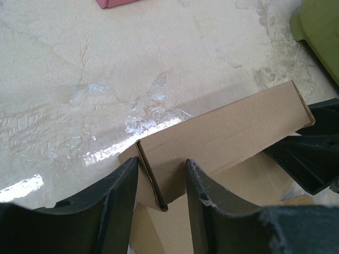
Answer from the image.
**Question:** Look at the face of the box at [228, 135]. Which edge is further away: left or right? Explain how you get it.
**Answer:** Normal (right, down, forward): x=0.34, y=-0.23, z=-0.91
Result: right

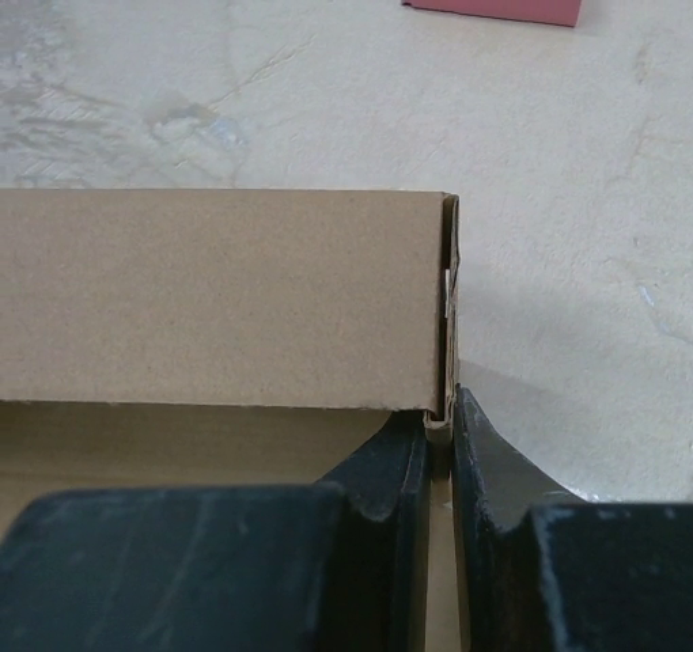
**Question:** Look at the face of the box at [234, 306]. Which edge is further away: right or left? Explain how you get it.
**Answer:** Normal (right, down, forward): x=-0.21, y=-0.40, z=-0.89
Result: left

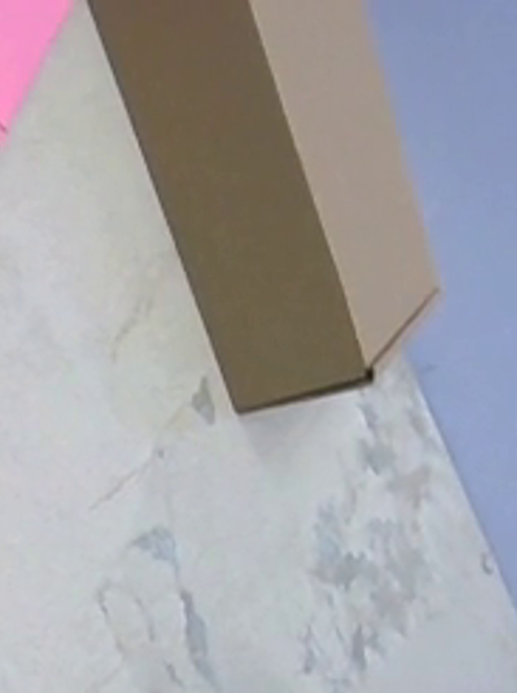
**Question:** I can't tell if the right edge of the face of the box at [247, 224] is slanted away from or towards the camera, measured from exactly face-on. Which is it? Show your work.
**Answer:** Normal (right, down, forward): x=-0.32, y=0.33, z=-0.89
Result: towards

